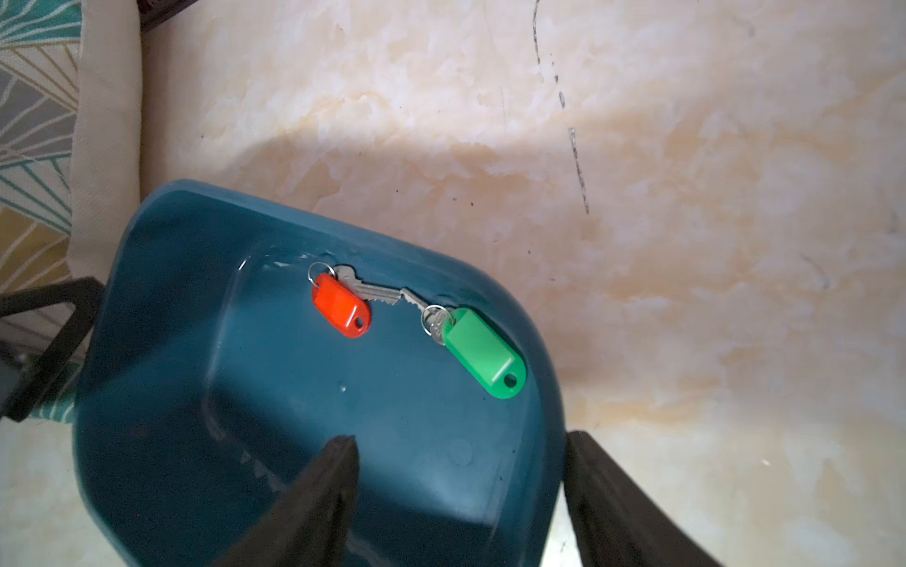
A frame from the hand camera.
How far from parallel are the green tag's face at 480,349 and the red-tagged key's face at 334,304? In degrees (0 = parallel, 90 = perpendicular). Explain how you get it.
Normal (right, down, forward): (-0.33, -0.14, -0.93)
Other normal: (-0.38, -0.06, -0.92)
Result: 5°
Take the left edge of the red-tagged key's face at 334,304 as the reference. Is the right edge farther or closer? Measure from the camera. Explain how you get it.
Normal (right, down, forward): (-0.38, -0.06, -0.92)
Result: closer
